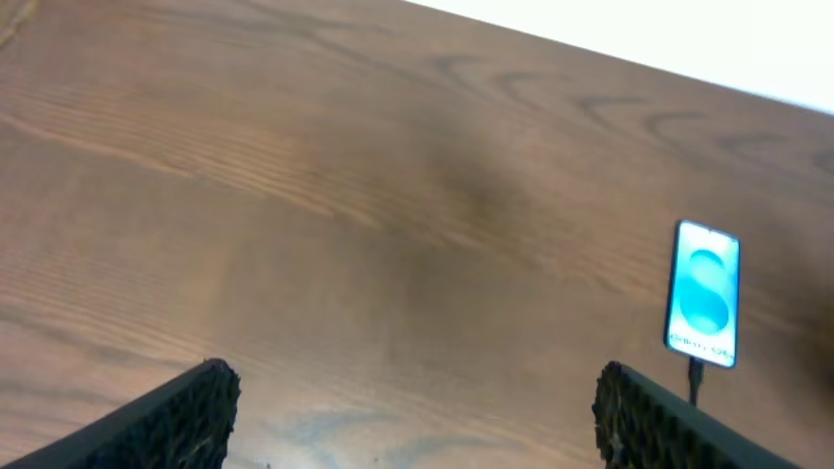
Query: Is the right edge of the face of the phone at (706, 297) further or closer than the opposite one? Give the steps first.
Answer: Normal (right, down, forward): [0.09, -0.36, -0.93]
Result: Further.
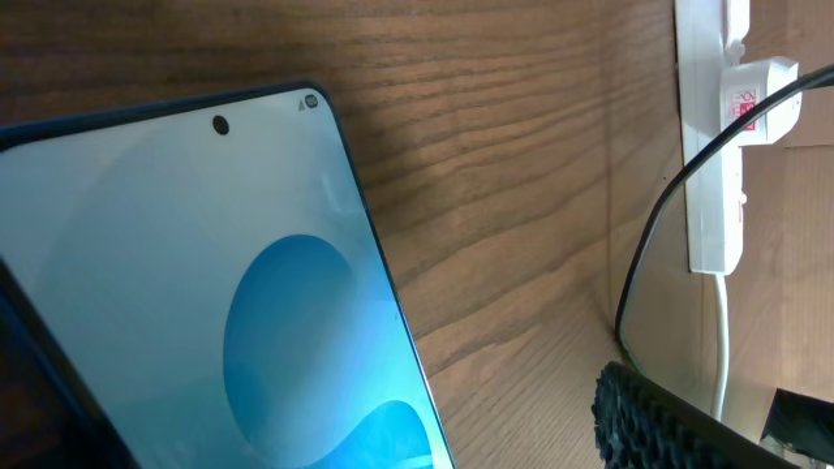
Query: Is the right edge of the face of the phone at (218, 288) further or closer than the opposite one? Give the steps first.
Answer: Normal (right, down, forward): [0.69, 0.02, -0.72]
Result: Further.
